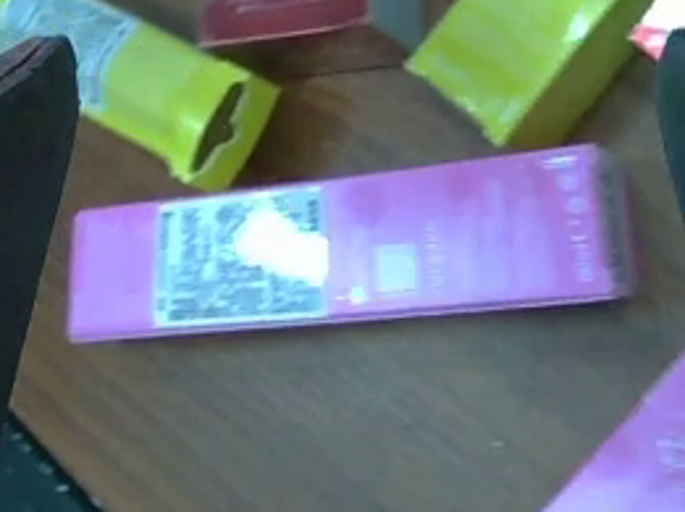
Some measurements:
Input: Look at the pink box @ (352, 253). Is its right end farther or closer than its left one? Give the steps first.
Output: Ends: right (629, 213); left (67, 292)
Axis, left to right (right, down, forward): (0.90, -0.12, -0.42)
Result: closer
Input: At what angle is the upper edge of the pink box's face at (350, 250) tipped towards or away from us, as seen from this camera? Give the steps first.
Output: Normal (right, down, forward): (-0.43, -0.07, -0.90)
Result: away by 4°
